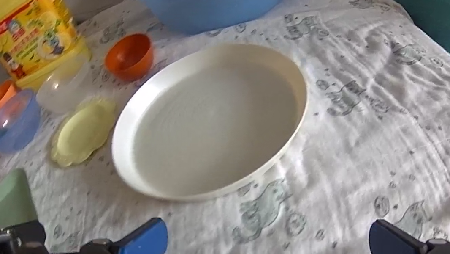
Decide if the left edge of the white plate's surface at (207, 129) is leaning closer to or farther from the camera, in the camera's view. Farther
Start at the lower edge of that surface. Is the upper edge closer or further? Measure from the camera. Further
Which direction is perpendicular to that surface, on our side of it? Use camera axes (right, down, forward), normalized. [-0.31, -0.65, -0.70]
